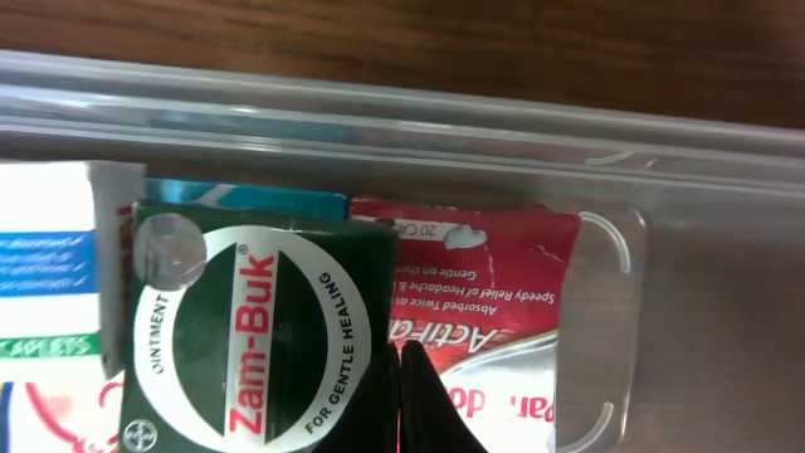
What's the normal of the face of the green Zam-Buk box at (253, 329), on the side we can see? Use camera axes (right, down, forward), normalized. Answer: x=0.10, y=0.03, z=-0.99
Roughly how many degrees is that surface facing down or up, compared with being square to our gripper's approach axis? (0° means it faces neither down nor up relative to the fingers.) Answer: up by 23 deg
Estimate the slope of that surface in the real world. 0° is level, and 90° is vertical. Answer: 2 deg
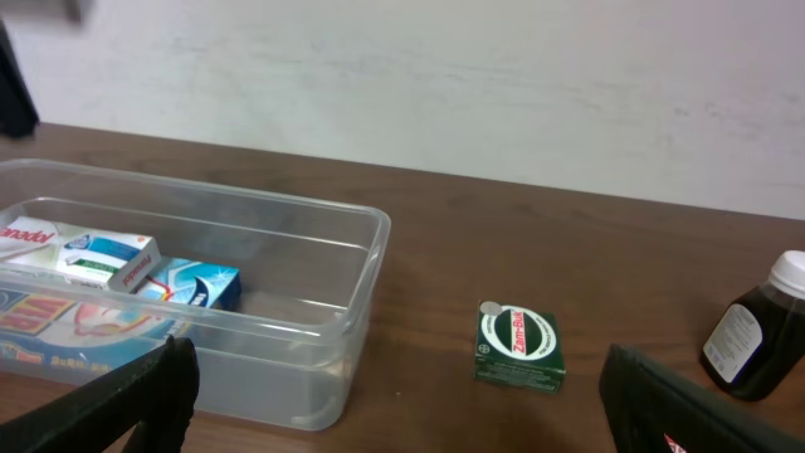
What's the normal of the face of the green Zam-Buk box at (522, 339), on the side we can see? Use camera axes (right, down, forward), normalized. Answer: x=0.05, y=-0.83, z=-0.56
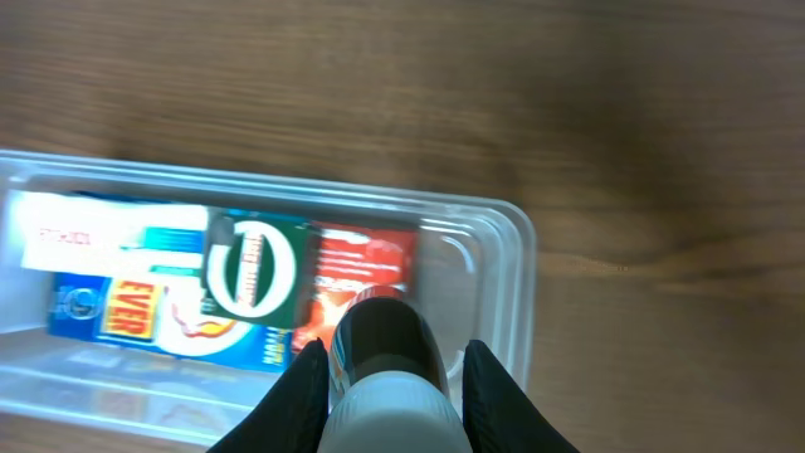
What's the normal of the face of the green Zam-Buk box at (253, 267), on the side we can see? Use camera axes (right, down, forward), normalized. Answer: x=-0.19, y=-0.09, z=-0.98
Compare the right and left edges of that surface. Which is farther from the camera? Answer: left
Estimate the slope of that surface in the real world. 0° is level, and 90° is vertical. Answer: 6 deg
